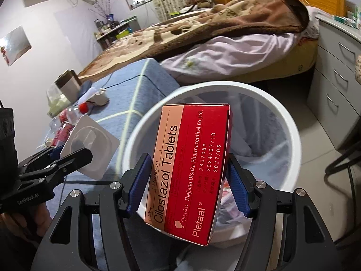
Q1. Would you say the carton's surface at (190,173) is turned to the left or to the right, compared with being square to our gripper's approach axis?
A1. to the left

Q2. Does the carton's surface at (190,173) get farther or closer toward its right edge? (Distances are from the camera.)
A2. closer

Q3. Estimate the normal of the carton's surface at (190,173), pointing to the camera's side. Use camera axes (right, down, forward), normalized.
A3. [-0.44, -0.21, -0.87]

